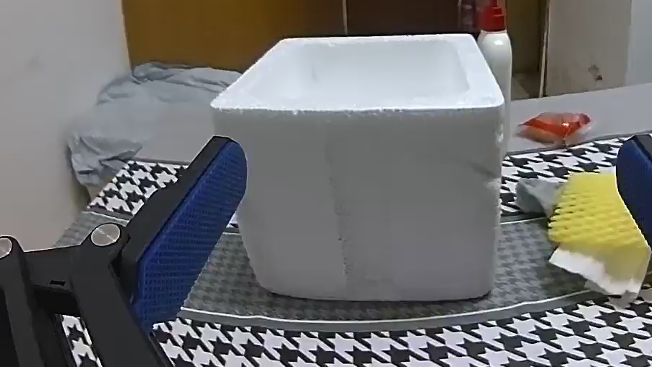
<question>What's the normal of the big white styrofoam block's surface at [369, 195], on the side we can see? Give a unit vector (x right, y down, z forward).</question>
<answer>(-0.17, 0.54, -0.82)</answer>
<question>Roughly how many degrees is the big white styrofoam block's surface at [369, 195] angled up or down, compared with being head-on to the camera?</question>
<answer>35° down</answer>
